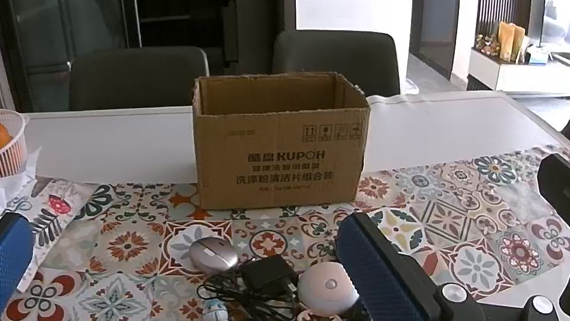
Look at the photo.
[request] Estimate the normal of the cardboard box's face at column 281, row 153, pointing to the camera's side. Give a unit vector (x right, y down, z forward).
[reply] x=0.17, y=0.54, z=-0.83
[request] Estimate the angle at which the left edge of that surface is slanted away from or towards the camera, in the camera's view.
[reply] Towards by 11 degrees
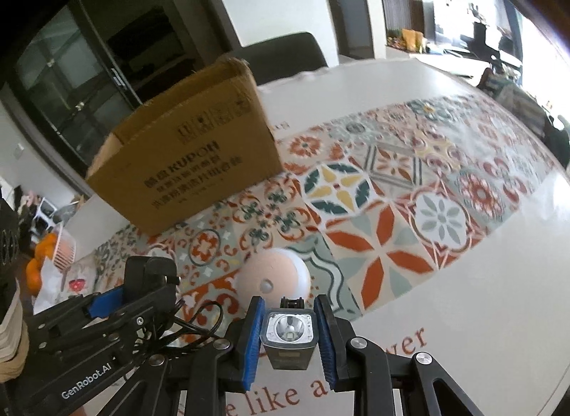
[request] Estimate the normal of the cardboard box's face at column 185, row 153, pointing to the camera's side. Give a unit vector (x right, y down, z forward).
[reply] x=0.30, y=0.73, z=-0.62
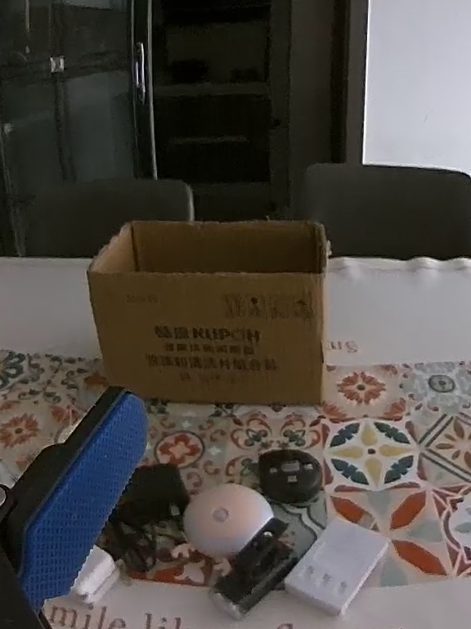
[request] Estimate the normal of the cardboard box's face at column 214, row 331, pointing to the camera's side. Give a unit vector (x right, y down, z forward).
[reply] x=-0.12, y=0.49, z=-0.86
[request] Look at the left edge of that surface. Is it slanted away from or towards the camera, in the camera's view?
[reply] Away
